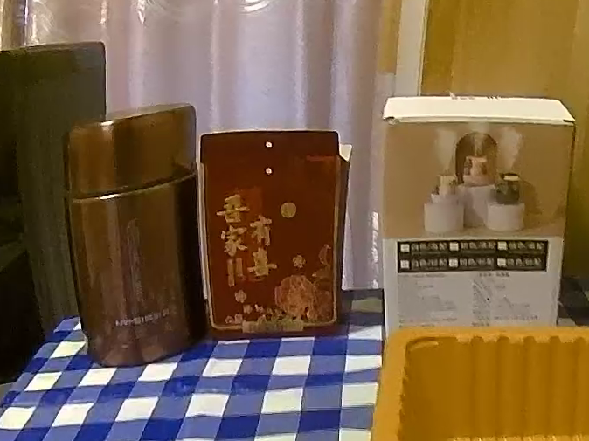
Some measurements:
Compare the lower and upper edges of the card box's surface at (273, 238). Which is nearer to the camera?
The upper edge.
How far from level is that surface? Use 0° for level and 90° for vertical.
89 degrees.
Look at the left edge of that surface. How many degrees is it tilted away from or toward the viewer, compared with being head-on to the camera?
Away from the viewer by 9 degrees.
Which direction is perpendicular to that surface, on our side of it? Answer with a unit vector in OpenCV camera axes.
x=-0.12, y=0.25, z=-0.96
